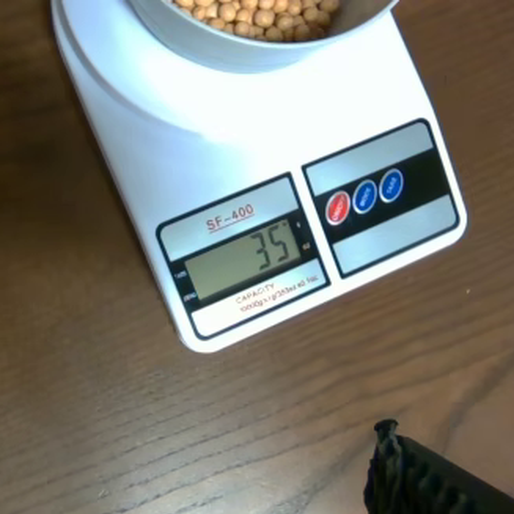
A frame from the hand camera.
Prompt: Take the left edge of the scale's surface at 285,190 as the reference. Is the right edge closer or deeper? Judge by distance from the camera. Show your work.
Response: Normal (right, down, forward): (0.35, -0.02, -0.94)
Result: Deeper

